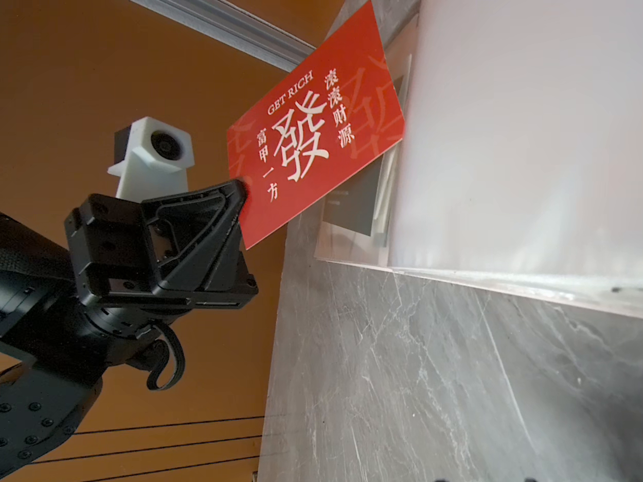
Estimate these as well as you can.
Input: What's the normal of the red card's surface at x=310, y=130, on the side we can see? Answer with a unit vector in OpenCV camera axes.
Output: (-0.72, -0.19, -0.67)
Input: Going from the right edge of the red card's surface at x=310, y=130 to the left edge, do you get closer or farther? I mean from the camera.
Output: Farther
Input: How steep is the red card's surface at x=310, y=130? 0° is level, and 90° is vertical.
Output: 30°
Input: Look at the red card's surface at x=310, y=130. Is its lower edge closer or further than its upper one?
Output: Closer
